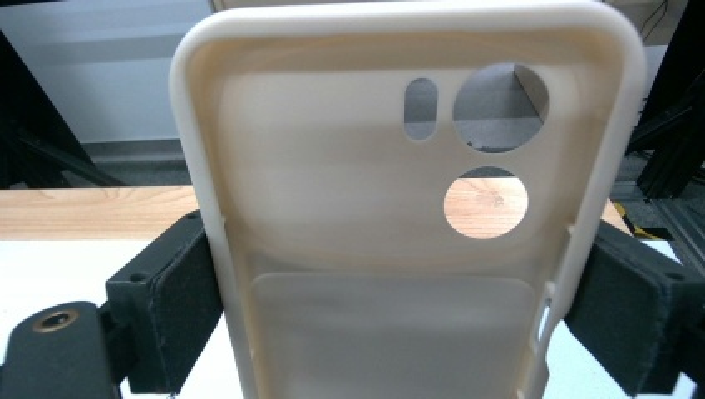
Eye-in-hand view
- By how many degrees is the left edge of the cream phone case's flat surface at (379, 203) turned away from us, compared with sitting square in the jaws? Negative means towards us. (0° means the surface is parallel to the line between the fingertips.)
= 2
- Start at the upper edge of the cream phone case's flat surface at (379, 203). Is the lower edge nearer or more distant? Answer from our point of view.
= more distant
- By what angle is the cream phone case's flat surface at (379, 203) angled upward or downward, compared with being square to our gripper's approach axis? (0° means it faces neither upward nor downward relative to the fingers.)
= downward by 7 degrees
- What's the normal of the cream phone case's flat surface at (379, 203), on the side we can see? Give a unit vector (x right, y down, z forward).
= x=-0.03, y=0.42, z=-0.91
